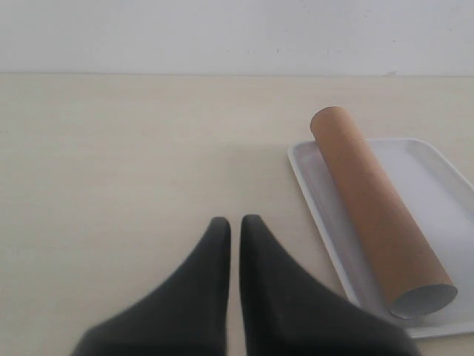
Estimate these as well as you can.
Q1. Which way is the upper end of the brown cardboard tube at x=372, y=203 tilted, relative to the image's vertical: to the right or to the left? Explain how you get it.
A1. Ends: upper x=324, y=108; lower x=427, y=314
Result: Left.

